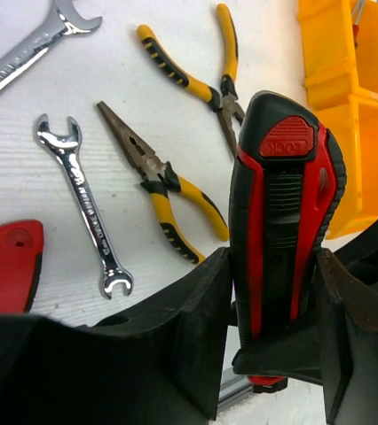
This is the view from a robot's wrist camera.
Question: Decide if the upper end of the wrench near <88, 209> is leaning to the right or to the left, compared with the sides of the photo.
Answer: left

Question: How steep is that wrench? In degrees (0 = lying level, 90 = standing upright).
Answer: 1 deg

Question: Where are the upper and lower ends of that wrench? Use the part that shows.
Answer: <50, 113> and <123, 296>

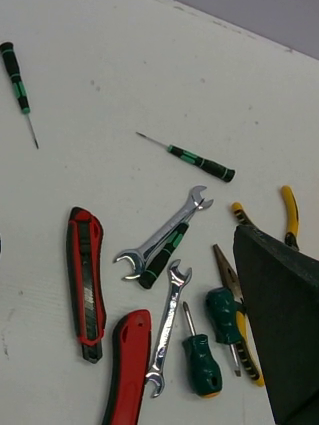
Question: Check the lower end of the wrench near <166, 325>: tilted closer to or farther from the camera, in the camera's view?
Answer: closer

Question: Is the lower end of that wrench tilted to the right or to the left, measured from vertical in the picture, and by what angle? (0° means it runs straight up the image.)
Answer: 14 deg left

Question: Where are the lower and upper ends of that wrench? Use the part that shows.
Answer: <149, 396> and <182, 261>

